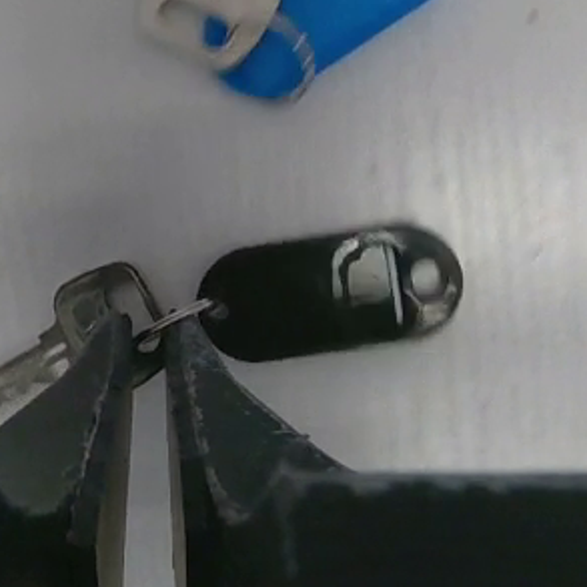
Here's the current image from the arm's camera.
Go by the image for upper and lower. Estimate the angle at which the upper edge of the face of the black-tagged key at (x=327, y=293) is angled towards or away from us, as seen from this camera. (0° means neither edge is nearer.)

7° towards

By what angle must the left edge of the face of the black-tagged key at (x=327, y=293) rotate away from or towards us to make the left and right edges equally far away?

turn it 5° away from us

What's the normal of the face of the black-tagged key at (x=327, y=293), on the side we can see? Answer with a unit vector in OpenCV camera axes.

x=0.05, y=0.13, z=-0.99

